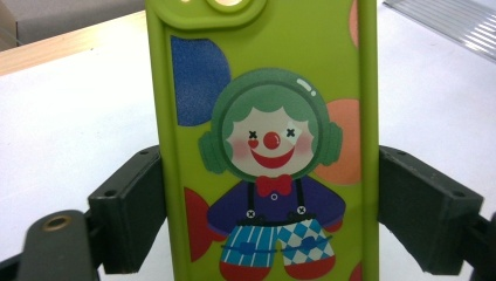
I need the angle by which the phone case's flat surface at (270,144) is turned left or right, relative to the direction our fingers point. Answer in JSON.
{"direction": "right", "degrees": 1}

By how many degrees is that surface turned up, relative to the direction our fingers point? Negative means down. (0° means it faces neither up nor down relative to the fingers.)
10

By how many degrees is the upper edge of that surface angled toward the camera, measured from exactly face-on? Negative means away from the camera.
9

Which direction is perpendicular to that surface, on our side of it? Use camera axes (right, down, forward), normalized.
(0.02, 0.13, -0.99)

